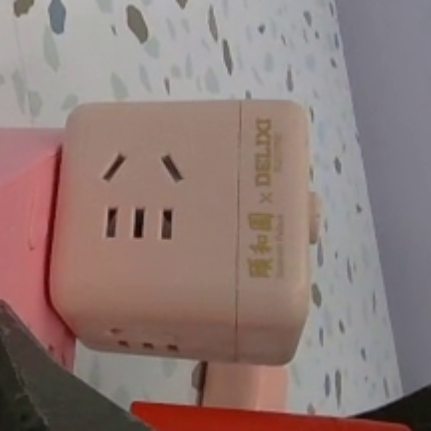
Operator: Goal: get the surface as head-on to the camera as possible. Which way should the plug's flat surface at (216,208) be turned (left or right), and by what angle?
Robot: Turn it 1 deg right.
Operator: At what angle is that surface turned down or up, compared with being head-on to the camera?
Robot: 21 deg up.
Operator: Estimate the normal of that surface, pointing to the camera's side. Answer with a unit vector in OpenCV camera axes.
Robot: (-0.02, -0.35, -0.94)
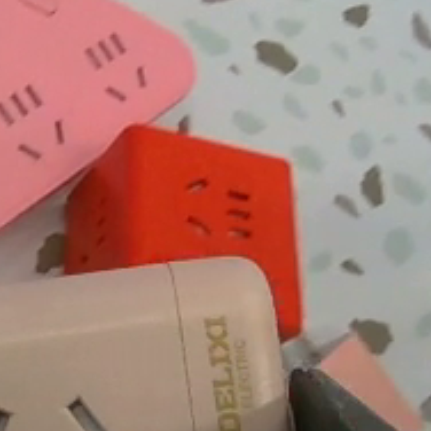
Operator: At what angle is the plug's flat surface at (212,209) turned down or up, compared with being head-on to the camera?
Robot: 27 deg up.
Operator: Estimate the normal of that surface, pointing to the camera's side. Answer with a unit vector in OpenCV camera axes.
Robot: (0.48, -0.39, -0.79)
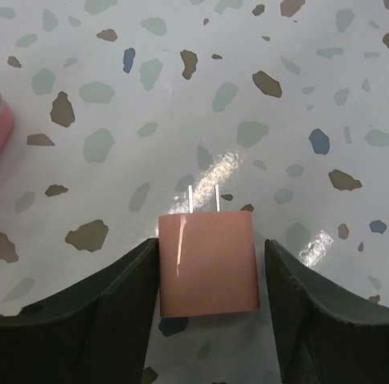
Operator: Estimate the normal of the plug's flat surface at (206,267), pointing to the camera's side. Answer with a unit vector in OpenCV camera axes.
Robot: (-0.02, -0.25, -0.97)
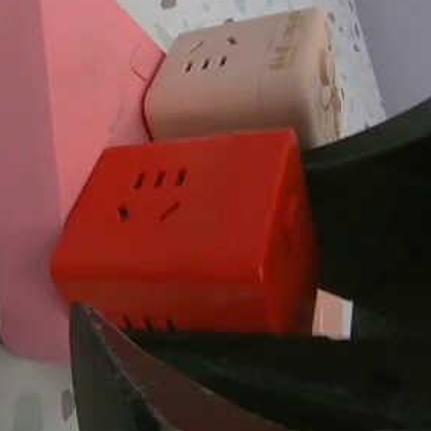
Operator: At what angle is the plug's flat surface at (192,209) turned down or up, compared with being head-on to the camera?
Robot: 47 deg up.
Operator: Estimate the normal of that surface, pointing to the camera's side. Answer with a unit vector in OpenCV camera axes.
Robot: (-0.24, -0.70, -0.67)
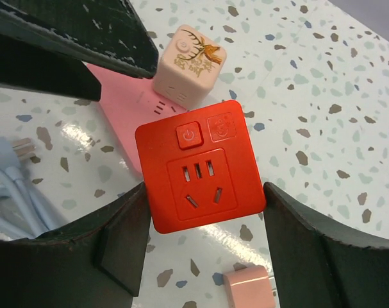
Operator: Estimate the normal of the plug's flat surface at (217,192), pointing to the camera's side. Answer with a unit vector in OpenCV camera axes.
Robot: (-0.12, -0.12, -0.98)
